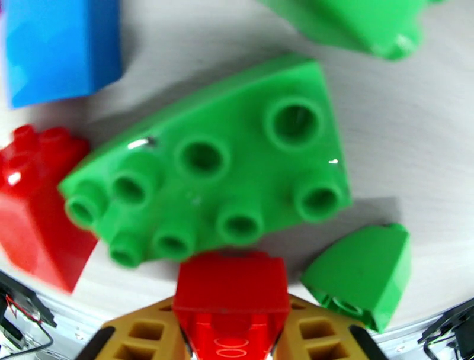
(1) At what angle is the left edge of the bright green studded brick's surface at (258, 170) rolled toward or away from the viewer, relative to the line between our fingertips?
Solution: Away by 2°.
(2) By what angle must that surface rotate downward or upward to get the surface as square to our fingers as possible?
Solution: Turn it up by 3°.
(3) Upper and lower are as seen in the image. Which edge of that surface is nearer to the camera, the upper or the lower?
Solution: Upper.
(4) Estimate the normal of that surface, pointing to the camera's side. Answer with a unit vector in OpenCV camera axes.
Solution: (-0.03, 0.50, -0.87)
